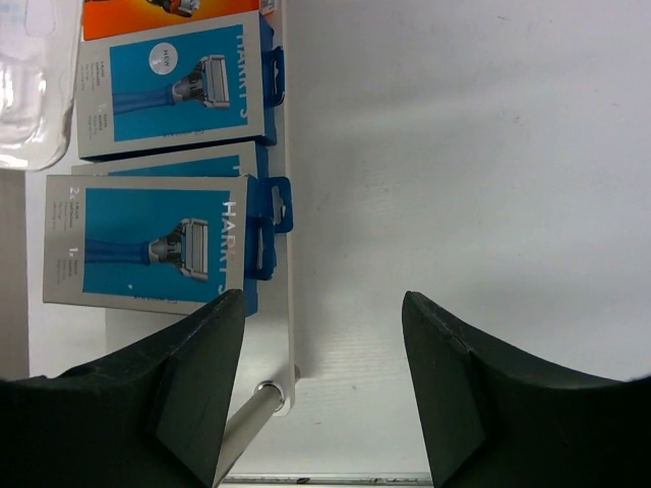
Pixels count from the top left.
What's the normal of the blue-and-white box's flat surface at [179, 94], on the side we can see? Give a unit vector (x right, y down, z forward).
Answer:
x=-0.18, y=0.00, z=-0.98
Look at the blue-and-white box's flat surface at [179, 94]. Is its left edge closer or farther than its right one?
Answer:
Farther
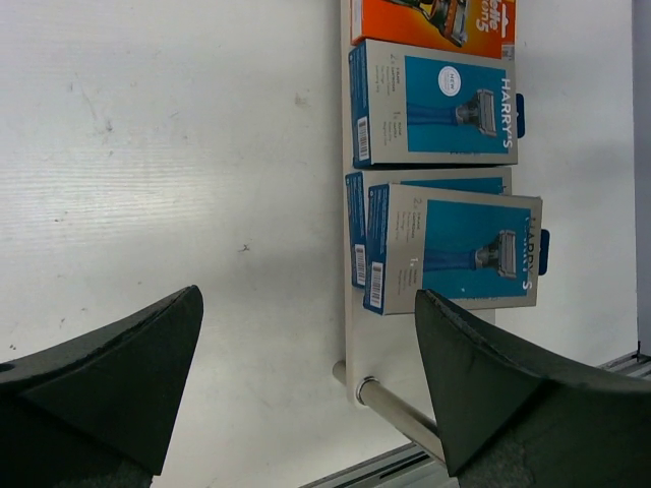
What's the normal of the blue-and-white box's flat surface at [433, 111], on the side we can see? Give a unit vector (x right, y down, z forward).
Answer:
x=0.41, y=0.04, z=-0.91
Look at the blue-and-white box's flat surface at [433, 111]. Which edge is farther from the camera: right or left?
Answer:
Right
